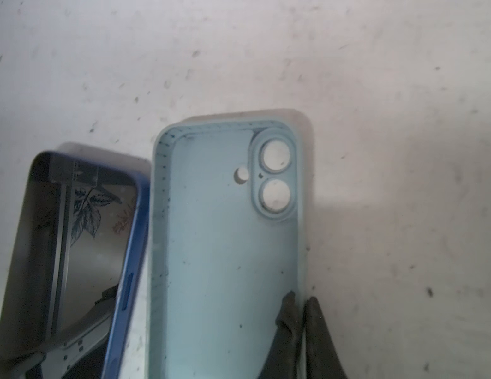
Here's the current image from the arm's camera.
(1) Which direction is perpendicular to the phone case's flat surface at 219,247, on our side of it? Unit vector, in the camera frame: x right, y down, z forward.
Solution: x=-0.40, y=-0.05, z=-0.91
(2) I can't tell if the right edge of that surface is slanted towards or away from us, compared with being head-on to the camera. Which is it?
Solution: Towards.
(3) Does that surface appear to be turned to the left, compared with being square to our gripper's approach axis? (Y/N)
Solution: Y
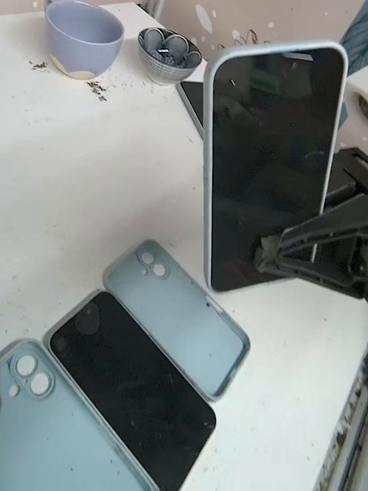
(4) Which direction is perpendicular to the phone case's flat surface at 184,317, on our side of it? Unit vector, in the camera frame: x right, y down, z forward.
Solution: x=0.34, y=-0.54, z=-0.77
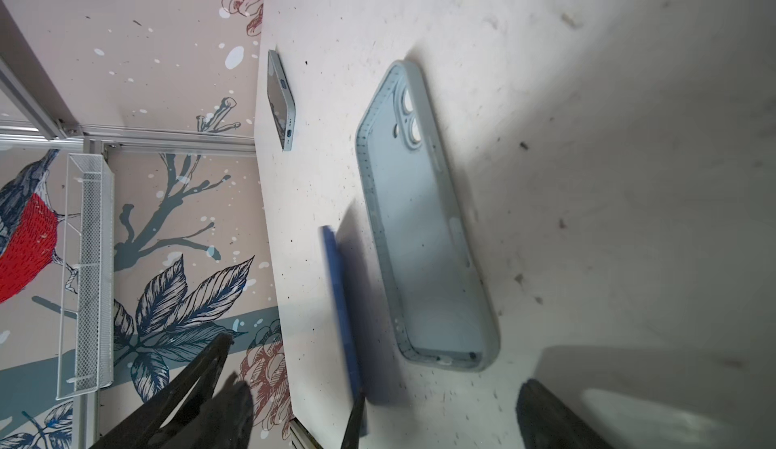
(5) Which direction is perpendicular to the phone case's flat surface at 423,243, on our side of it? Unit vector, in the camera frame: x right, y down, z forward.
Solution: x=-0.85, y=0.07, z=-0.52
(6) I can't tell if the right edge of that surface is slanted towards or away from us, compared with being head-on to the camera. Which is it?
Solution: Towards.
